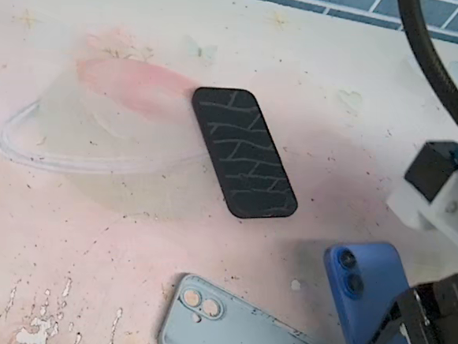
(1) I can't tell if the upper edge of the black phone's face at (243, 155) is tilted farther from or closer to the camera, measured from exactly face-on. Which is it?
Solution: Farther from the camera.
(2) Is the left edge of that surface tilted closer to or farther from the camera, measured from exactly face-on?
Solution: Closer to the camera.
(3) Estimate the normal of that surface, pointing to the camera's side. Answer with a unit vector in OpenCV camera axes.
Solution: [0.41, -0.63, -0.67]
